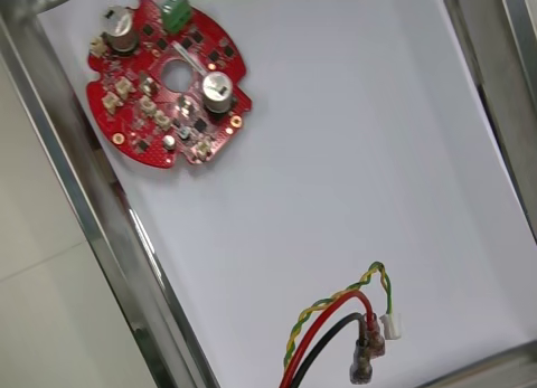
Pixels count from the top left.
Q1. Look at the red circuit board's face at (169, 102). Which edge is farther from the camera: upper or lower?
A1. upper

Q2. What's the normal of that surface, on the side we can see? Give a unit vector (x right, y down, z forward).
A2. (0.08, -0.29, -0.96)

